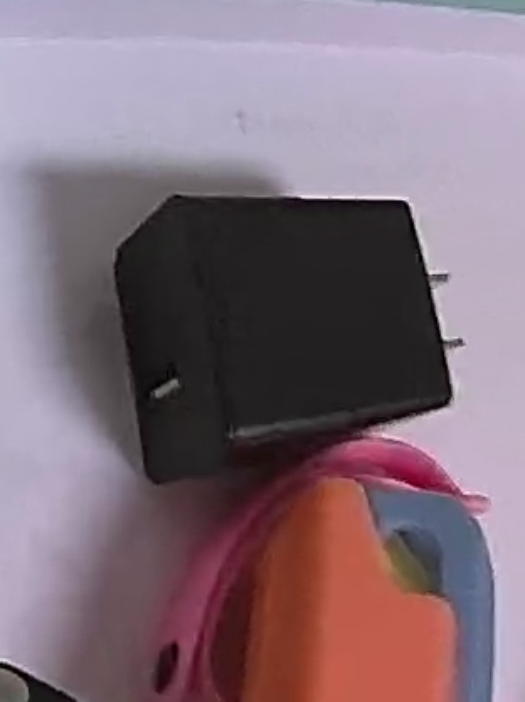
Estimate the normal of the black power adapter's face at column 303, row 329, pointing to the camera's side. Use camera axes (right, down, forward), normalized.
[0.54, -0.26, -0.80]

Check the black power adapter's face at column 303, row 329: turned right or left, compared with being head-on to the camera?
Right

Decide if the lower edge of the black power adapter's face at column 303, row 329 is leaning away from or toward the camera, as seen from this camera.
Toward the camera

